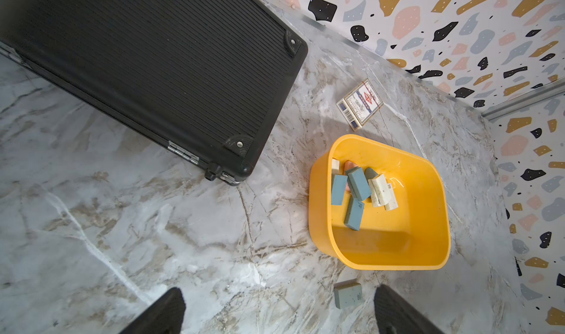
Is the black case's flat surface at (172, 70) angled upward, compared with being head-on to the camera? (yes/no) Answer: yes
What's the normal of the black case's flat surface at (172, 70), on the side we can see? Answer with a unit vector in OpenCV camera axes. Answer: [0.39, -0.25, -0.89]
